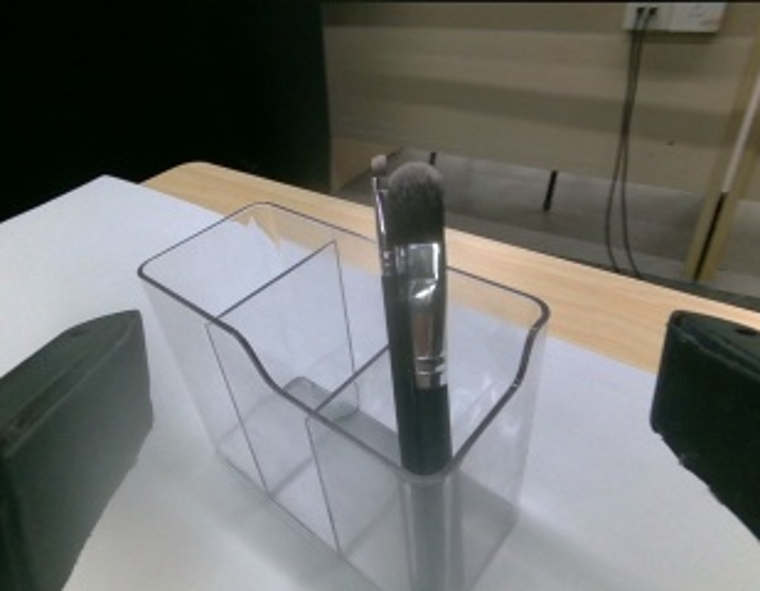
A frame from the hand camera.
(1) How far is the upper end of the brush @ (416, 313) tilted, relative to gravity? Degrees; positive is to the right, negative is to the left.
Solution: 1
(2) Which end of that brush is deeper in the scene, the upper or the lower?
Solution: Lower
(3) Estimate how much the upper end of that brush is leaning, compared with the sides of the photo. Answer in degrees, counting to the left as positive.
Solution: 2
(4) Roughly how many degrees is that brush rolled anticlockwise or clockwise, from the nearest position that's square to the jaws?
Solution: 3° anticlockwise
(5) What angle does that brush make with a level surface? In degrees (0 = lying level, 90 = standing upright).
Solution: 58°
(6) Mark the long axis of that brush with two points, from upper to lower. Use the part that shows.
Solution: (409, 156) and (422, 474)
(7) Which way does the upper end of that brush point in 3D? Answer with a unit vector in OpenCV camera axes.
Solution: x=-0.05, y=-0.99, z=-0.10
